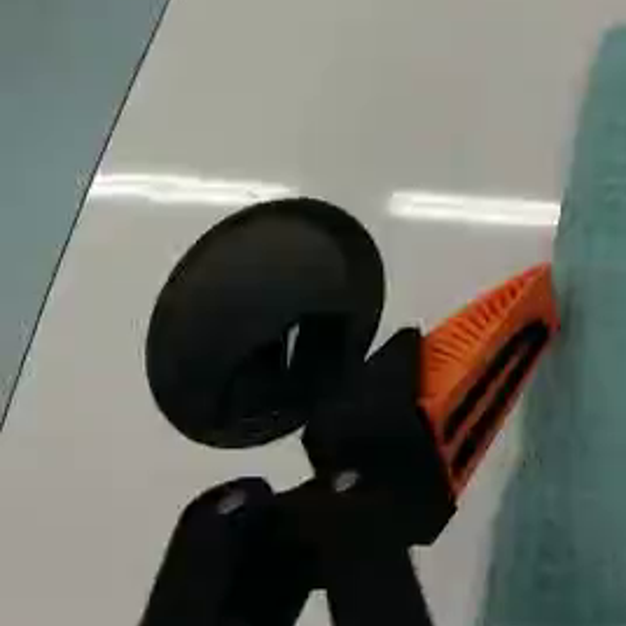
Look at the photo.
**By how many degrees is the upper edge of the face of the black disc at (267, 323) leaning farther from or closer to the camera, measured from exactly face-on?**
Farther by 9°.

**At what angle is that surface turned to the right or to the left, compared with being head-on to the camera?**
Left by 40°.

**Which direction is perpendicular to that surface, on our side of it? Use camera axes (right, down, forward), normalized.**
x=-0.61, y=-0.13, z=-0.78

